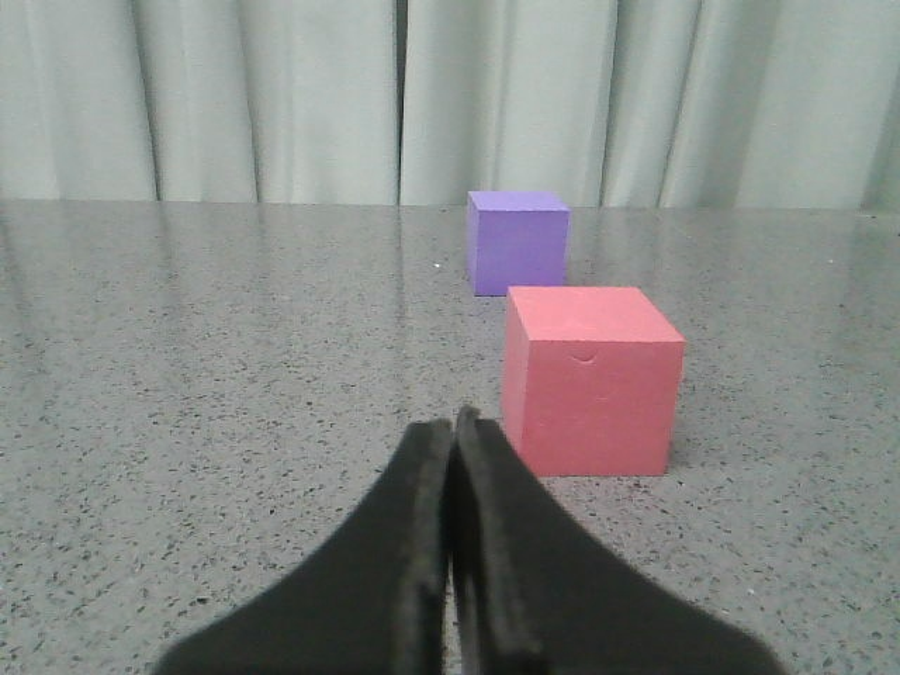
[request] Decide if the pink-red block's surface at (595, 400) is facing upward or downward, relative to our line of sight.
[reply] downward
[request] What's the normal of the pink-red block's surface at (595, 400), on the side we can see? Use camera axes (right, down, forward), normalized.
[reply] x=0.02, y=0.42, z=-0.91
